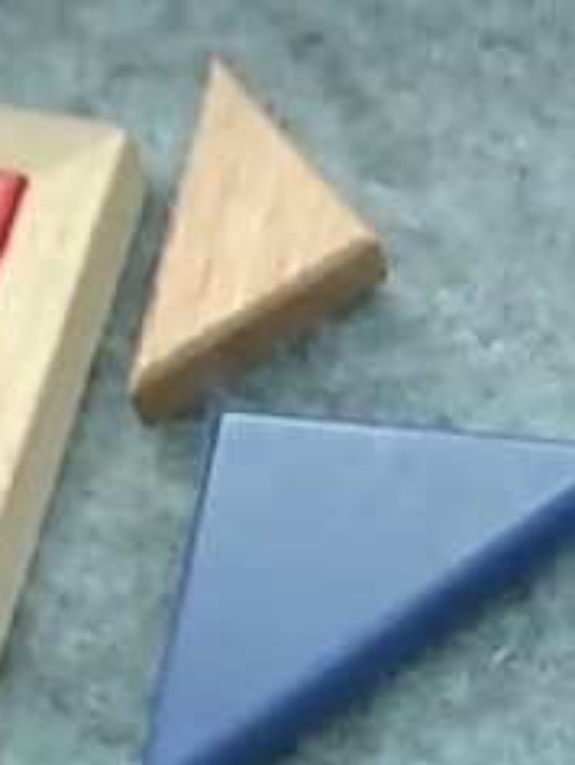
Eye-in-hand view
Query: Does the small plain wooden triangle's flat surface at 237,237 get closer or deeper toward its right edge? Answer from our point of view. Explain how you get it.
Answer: Normal (right, down, forward): [-0.24, -0.54, -0.81]
Result: Closer
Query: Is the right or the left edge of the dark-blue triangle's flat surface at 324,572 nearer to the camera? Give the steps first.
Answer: Normal (right, down, forward): [-0.23, -0.53, -0.81]
Result: Right
